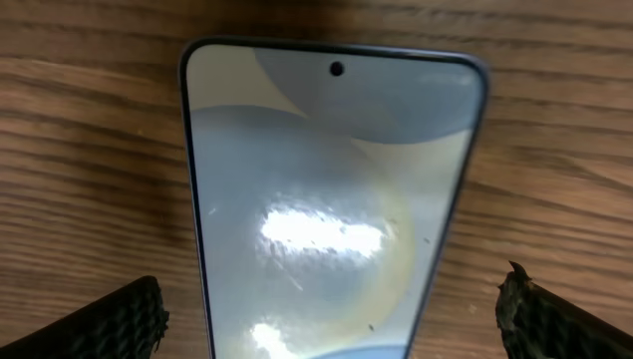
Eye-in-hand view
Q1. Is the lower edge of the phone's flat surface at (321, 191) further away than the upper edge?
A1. Yes.

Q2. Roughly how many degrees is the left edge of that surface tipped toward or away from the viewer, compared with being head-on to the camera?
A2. Toward by 2 deg.

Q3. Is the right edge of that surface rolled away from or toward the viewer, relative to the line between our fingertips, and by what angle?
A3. Away by 2 deg.

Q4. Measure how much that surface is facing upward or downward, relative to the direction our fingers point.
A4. Up by 2 deg.

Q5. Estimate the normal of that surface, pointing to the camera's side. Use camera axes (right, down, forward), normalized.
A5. [0.02, 0.41, -0.91]

